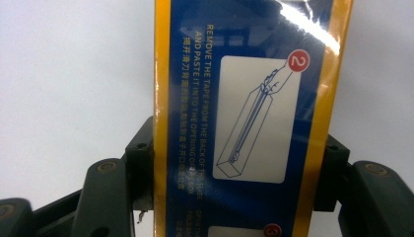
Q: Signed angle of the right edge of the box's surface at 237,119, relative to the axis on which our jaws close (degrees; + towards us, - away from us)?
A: 4
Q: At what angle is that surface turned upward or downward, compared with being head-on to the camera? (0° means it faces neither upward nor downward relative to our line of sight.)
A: Downward by 12°.
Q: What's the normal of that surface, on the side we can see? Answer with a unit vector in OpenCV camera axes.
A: x=-0.06, y=0.21, z=-0.98
